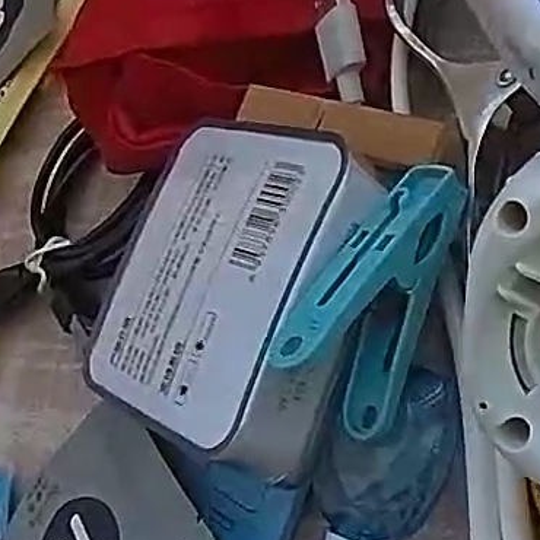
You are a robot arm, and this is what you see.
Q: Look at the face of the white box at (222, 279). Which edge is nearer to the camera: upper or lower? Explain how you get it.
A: Normal (right, down, forward): (-0.67, -0.41, -0.61)
Result: The lower edge.
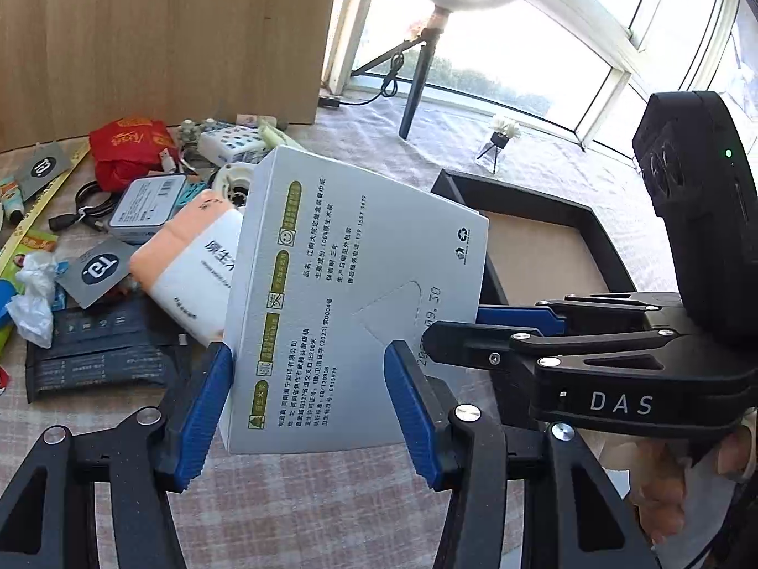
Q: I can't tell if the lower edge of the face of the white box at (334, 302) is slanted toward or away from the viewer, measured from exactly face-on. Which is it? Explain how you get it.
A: Normal (right, down, forward): (0.54, 0.08, -0.84)
Result: Away from the viewer.
